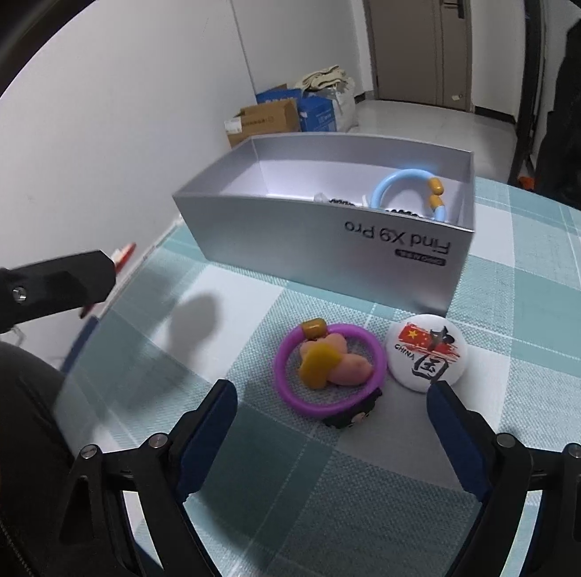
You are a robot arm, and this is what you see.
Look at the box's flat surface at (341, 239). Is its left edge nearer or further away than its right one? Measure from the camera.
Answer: Further away.
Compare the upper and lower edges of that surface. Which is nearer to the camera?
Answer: Upper.
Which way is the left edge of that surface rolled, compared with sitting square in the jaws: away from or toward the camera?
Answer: Away.
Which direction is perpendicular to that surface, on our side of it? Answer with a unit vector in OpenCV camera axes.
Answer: (-0.47, 0.73, -0.50)
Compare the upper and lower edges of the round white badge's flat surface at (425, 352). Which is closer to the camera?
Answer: Lower.
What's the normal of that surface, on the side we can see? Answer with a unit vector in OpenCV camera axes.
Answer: (-0.33, -0.58, -0.74)
